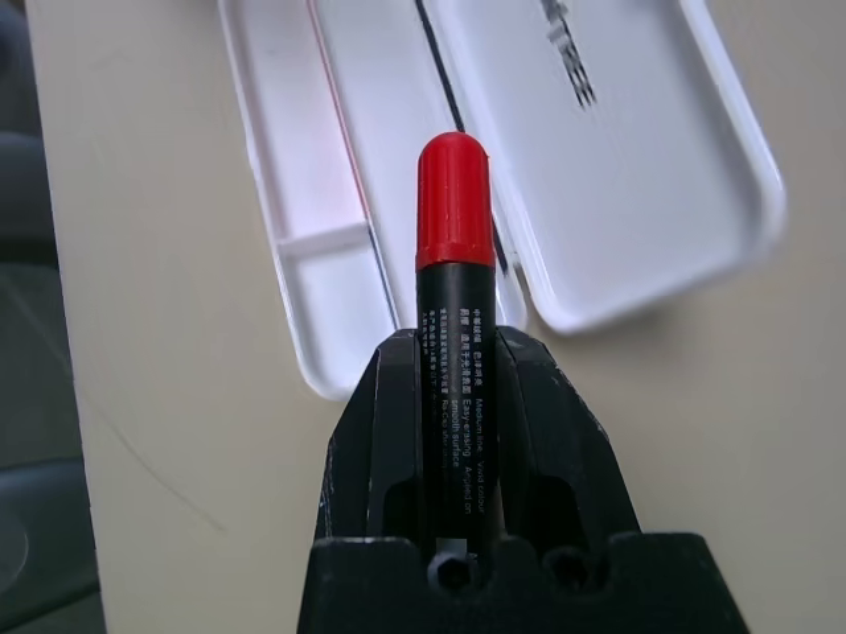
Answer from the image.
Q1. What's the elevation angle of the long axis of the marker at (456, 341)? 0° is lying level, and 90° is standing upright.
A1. 0 degrees

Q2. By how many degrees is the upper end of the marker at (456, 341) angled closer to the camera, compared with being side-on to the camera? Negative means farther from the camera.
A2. -11

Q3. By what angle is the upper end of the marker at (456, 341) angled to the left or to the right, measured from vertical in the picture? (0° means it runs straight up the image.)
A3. 2 degrees left

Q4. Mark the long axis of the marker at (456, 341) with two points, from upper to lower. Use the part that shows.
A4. (450, 132) and (463, 558)

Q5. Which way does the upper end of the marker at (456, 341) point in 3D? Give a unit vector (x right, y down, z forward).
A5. (-0.02, -0.98, 0.22)

